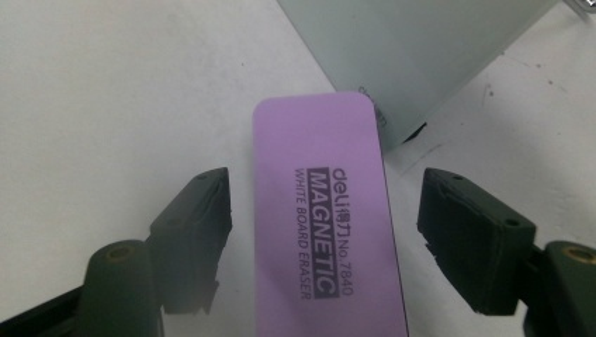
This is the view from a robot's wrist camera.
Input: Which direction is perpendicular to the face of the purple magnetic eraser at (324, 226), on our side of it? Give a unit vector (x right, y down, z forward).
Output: x=-0.07, y=-0.30, z=-0.95
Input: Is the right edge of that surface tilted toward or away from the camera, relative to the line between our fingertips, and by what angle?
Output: toward the camera by 5°
